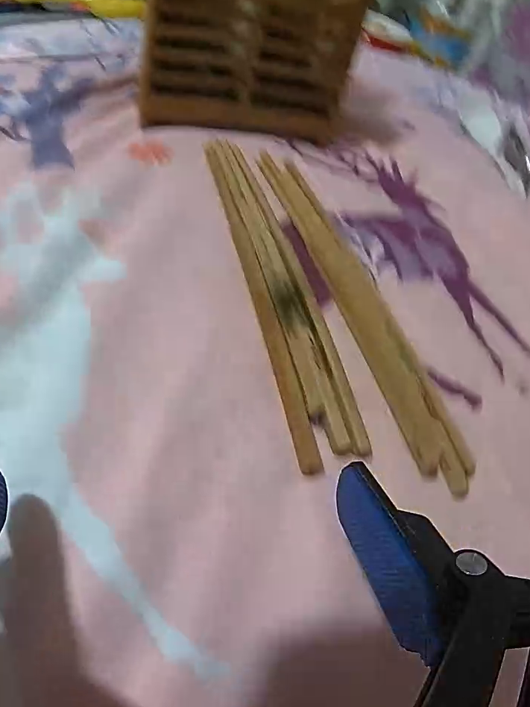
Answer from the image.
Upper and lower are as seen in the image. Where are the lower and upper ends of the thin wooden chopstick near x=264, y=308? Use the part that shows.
x=312, y=474 and x=206, y=144

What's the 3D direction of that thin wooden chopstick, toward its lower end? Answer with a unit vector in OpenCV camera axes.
[0.23, 0.80, -0.56]

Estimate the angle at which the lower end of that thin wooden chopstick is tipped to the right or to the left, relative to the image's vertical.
18 degrees right.

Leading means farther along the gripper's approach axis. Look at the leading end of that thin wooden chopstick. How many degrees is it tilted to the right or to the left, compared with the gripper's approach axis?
8 degrees left.

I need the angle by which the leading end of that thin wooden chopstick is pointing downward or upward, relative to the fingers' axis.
37 degrees up.

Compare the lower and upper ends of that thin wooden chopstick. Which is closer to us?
Lower.

